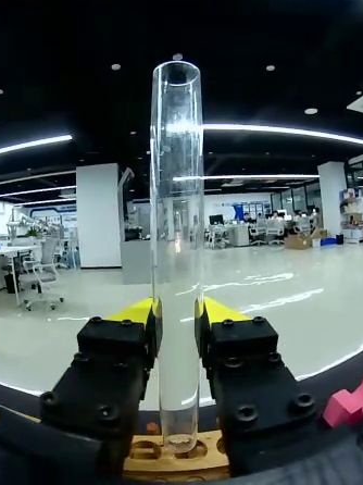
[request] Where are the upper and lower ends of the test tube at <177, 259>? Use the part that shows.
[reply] <175, 60> and <183, 453>
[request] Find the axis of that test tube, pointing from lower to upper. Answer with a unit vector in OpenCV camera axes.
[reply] x=-0.02, y=-1.00, z=-0.03
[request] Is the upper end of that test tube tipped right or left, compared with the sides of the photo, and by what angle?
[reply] 1 degree left
